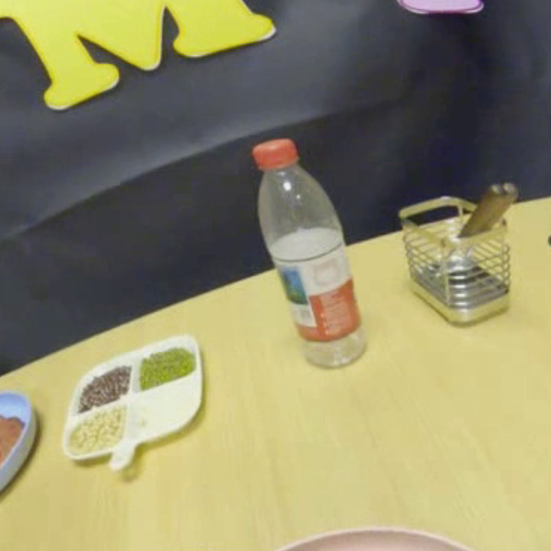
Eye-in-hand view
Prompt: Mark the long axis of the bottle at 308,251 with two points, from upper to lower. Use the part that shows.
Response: 274,140 and 337,365

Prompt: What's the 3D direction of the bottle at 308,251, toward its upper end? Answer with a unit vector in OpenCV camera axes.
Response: x=-0.24, y=-0.91, z=-0.34

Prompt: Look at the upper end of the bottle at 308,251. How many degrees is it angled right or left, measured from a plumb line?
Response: right by 3°

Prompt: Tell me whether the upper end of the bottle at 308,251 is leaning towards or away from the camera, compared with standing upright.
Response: away from the camera

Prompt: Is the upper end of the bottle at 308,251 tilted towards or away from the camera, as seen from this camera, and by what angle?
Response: towards the camera by 19°

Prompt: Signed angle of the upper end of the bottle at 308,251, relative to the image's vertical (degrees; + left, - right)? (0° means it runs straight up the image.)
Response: 16

